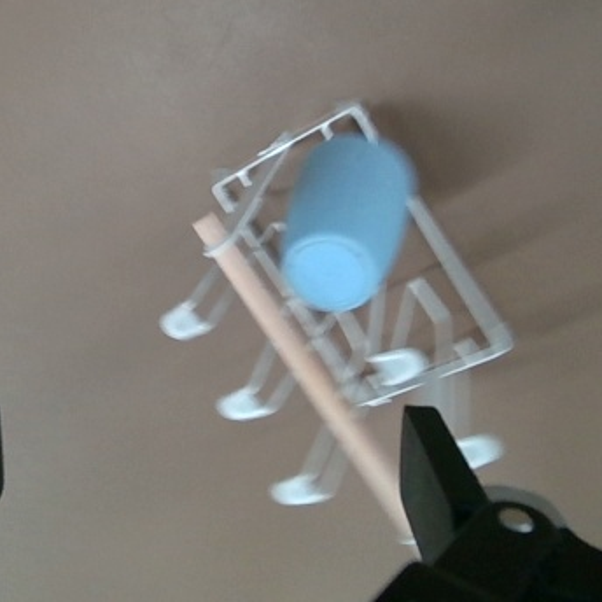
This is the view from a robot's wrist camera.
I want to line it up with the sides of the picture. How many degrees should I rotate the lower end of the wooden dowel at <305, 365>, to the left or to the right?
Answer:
Turn it to the left by 35 degrees
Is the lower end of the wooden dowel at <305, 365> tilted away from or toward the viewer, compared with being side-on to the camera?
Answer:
Away from the viewer
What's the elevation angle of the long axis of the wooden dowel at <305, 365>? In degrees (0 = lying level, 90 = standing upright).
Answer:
1 degree
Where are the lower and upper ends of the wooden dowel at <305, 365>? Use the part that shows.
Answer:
<424, 534> and <201, 217>
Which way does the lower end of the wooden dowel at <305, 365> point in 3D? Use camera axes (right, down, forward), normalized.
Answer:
(0.53, 0.77, 0.36)
